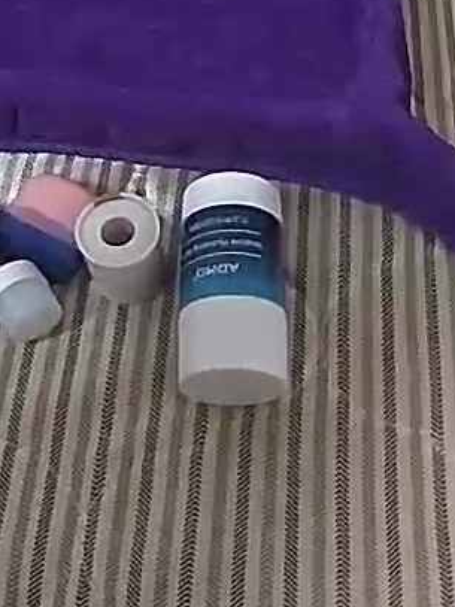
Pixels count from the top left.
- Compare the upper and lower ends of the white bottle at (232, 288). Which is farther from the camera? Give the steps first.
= Ends: lower (238, 403); upper (227, 172)
Axis, upper to lower (right, down, forward): [0.03, 0.91, -0.40]
Result: Upper.
